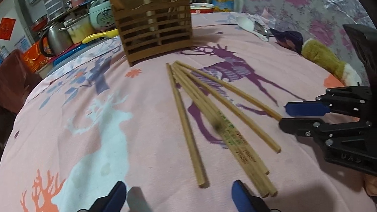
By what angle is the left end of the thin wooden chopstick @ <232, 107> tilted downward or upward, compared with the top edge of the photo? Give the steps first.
Ends: left <179, 68>; right <280, 152>
Result: Up by 40°.
